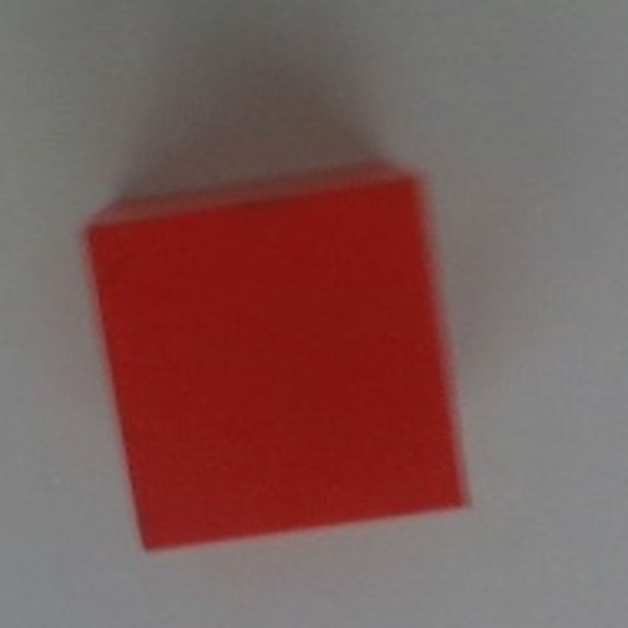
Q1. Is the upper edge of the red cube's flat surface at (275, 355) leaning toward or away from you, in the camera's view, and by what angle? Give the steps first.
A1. Normal (right, down, forward): (0.03, 0.15, -0.99)
Result: toward by 10°

